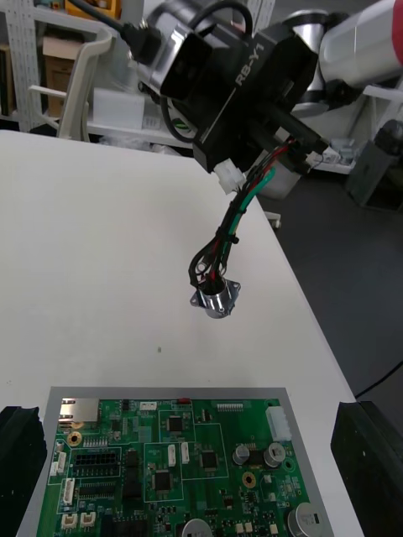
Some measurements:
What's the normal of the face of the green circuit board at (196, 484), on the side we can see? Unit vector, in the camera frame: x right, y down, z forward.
[0.23, -0.74, -0.63]
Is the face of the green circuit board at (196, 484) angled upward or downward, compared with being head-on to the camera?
up
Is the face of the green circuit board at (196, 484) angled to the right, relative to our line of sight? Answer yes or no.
yes
